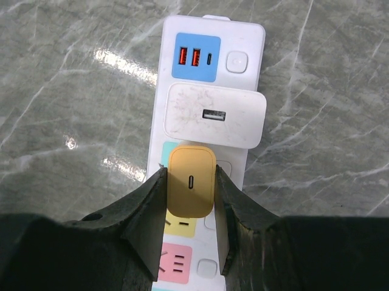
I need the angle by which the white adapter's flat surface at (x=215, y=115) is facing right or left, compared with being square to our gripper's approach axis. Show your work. Normal (right, down, forward): (-0.08, 0.11, -0.99)
Fingers: (0.02, -0.77, 0.64)
Result: 4 deg left.
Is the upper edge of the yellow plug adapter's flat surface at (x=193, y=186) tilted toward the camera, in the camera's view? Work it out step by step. Normal (right, down, forward): (-0.03, 0.11, -0.99)
Result: Yes.
